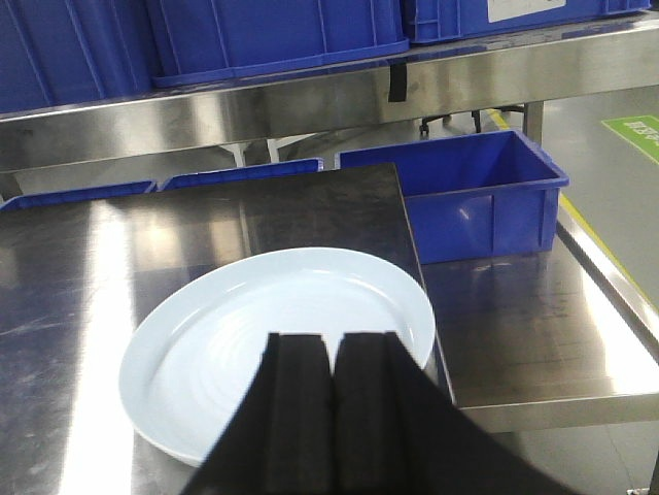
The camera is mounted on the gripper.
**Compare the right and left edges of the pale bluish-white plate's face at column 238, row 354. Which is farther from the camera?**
left

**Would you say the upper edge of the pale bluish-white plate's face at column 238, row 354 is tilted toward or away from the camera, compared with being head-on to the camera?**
away

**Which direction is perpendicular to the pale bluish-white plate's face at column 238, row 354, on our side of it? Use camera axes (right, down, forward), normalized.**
[-0.13, -0.84, -0.53]

